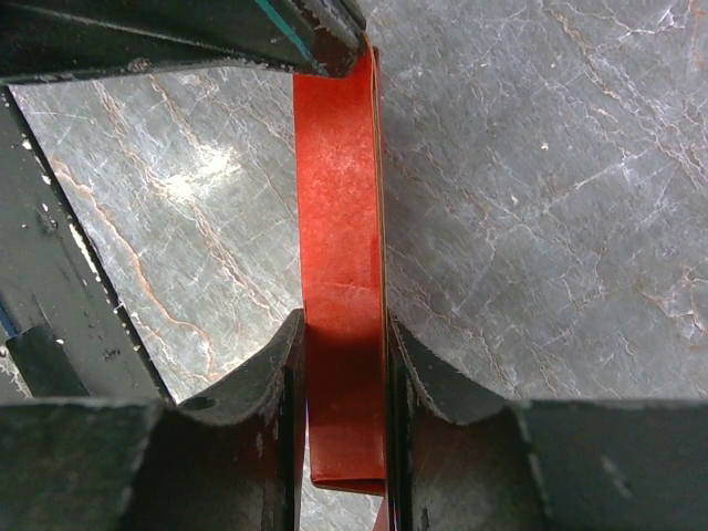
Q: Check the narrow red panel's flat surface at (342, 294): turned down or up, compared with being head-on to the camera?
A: down
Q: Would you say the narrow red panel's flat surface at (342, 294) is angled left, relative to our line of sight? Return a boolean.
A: true
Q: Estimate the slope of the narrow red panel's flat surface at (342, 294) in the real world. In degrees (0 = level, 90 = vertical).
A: 3 degrees
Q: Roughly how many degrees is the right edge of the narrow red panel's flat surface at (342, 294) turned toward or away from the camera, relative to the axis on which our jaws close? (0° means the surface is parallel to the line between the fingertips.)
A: toward by 9 degrees
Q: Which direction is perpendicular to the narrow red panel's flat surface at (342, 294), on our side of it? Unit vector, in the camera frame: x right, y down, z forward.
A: x=-0.14, y=0.16, z=-0.98
